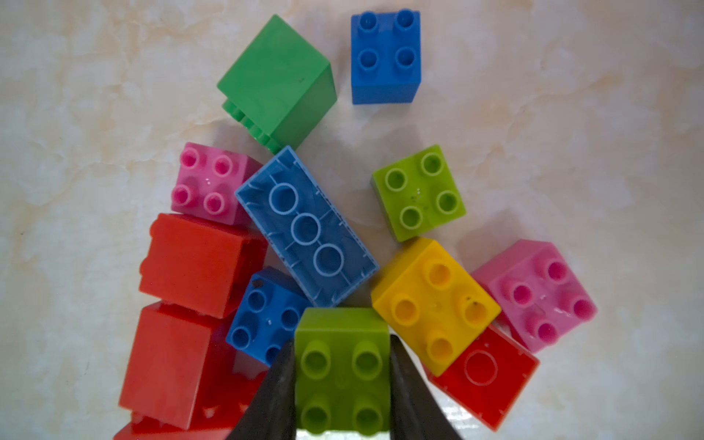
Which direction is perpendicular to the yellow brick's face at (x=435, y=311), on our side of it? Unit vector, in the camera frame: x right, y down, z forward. [-0.01, 0.02, -1.00]
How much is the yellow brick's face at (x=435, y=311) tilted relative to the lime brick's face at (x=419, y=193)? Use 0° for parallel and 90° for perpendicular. 1 degree
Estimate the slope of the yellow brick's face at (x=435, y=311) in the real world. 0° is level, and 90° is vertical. 2 degrees
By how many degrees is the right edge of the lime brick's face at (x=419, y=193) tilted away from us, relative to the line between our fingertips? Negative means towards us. -3
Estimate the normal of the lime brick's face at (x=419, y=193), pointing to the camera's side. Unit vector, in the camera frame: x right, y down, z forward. [-0.03, 0.02, -1.00]
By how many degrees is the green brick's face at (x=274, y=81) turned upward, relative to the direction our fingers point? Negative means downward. 27
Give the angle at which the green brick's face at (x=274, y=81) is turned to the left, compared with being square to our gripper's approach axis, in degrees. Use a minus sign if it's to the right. 3
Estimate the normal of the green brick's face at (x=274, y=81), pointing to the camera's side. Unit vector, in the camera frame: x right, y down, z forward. [-0.01, 0.02, -1.00]
